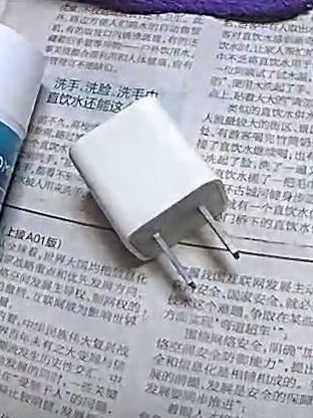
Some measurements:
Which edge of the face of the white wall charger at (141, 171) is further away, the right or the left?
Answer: The left edge.
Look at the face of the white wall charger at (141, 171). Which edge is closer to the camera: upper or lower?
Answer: The lower edge.
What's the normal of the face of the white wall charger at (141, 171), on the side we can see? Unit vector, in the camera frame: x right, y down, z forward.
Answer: (-0.21, -0.30, -0.93)
